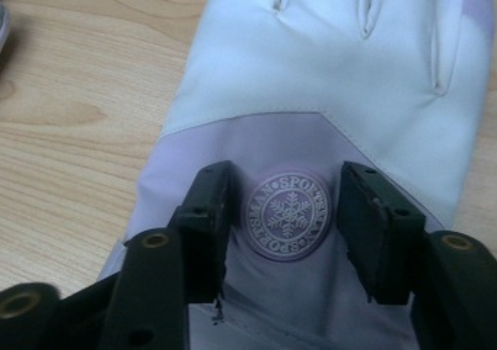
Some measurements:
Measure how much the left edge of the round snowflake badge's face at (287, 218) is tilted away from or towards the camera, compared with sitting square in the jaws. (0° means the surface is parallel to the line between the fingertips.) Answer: 4° away.
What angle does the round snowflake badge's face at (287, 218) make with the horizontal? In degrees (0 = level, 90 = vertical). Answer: 5°.
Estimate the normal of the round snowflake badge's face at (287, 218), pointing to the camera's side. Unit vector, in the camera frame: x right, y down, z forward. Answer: [-0.08, -0.19, -0.98]
